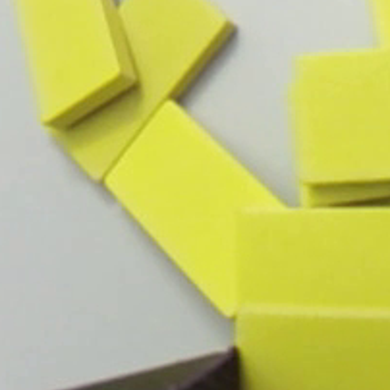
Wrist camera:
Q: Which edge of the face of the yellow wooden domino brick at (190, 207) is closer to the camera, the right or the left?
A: The right edge.
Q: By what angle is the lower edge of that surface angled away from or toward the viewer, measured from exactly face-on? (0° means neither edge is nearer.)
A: Toward the viewer by 1°.
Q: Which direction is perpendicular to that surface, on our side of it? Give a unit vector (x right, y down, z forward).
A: [-0.43, -0.03, -0.90]
